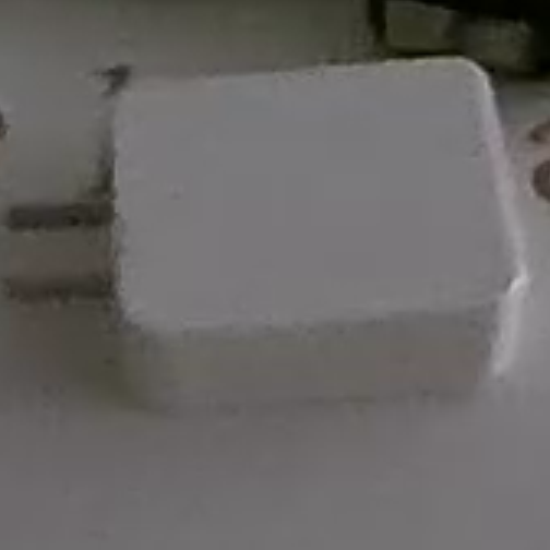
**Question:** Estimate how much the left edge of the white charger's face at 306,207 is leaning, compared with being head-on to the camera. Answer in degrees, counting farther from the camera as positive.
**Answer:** 0

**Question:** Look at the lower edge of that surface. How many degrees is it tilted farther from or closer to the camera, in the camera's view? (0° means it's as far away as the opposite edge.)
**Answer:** 33 deg closer

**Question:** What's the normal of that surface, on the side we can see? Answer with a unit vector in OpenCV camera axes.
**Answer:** (-0.01, -0.52, -0.85)

